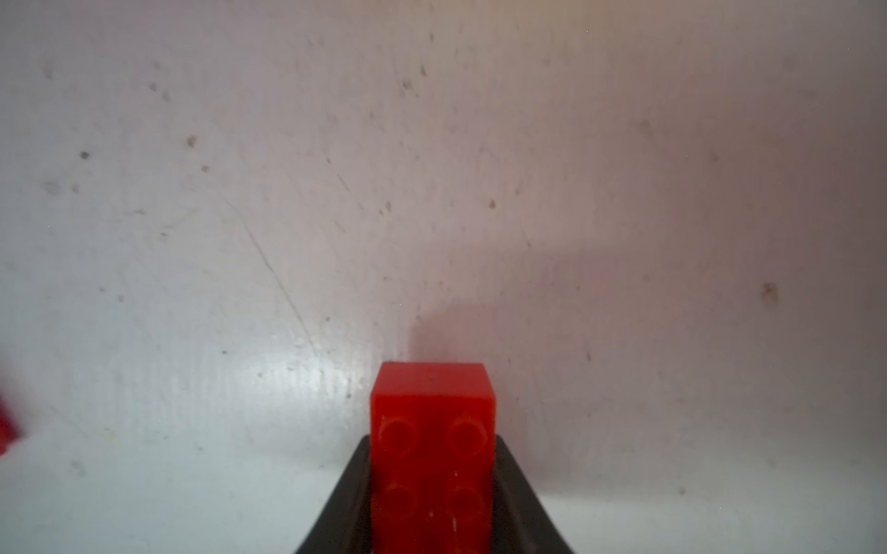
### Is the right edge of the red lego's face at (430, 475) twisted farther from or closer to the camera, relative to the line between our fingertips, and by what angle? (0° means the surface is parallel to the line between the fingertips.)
Closer to the camera by 1°.

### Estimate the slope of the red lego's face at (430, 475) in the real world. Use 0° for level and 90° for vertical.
6°.

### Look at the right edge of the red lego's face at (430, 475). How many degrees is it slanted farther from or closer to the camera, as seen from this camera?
Farther from the camera by 1°.

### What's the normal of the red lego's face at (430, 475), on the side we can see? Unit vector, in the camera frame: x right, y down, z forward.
(0.05, 0.05, -1.00)

